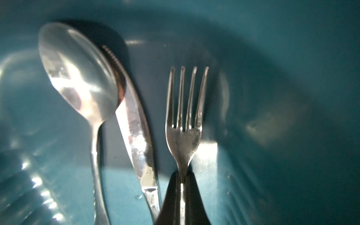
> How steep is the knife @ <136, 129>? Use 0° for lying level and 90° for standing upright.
1°
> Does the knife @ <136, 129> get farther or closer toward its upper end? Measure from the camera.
closer
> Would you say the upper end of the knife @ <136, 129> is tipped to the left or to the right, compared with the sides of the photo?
left
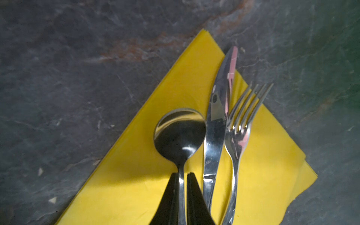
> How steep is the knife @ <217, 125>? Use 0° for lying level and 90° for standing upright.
0°
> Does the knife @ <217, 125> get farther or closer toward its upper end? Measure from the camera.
closer
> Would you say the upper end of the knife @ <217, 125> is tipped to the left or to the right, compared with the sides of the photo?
right
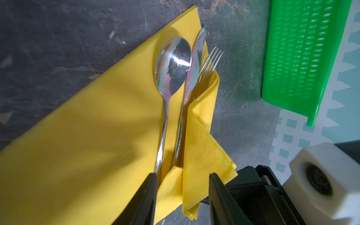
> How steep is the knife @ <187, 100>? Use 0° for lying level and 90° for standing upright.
2°
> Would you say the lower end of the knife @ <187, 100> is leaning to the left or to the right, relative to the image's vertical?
left
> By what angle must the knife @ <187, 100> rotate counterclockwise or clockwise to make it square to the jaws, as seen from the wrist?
turn it CCW by 13°
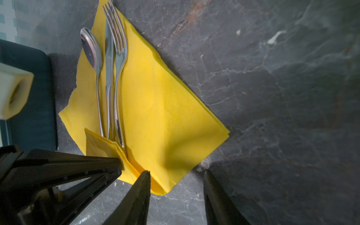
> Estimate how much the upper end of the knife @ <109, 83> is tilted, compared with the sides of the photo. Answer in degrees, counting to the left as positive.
-1
